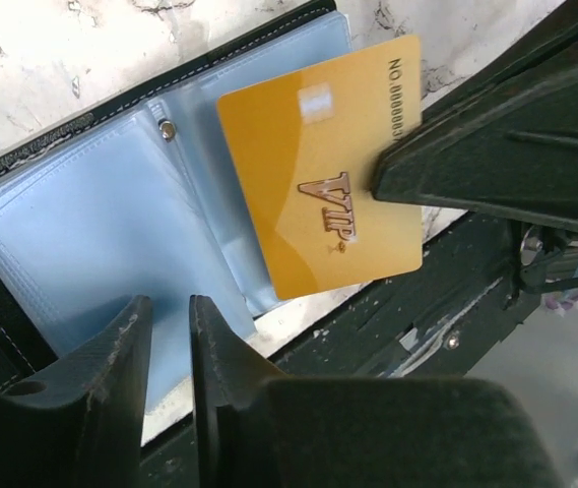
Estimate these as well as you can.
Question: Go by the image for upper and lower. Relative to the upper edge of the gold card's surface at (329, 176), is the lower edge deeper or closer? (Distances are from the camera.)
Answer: Deeper.

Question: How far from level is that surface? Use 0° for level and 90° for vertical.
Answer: 42°.

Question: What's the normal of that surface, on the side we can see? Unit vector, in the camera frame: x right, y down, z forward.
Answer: x=0.08, y=0.58, z=-0.81

